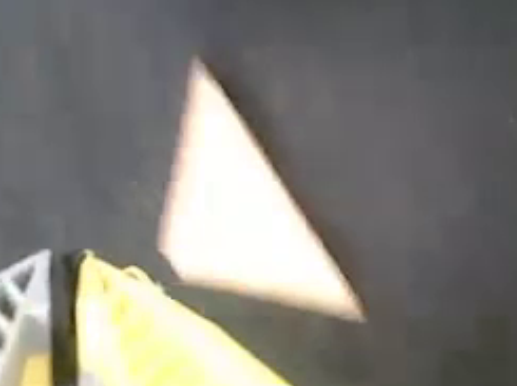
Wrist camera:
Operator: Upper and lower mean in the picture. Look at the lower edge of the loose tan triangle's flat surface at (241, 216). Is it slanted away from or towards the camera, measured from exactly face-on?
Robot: Away from the camera
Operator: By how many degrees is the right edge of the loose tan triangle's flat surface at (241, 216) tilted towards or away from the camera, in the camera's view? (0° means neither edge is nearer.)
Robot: 6 deg away from the camera
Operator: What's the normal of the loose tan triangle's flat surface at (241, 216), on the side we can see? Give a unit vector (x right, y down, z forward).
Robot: (0.11, 0.32, -0.94)
